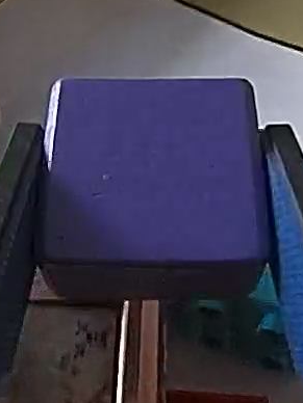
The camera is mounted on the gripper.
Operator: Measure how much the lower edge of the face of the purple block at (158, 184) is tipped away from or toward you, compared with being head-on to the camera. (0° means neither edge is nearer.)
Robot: 26 degrees toward
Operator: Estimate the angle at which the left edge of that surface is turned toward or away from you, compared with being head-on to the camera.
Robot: 2 degrees away
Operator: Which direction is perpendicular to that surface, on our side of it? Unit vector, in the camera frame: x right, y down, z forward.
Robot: (-0.03, -0.41, -0.91)
